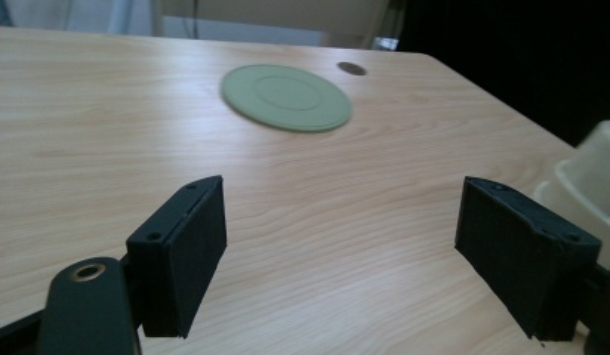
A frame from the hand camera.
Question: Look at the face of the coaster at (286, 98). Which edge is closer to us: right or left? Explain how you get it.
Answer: Normal (right, down, forward): [0.21, -0.74, -0.64]
Result: left

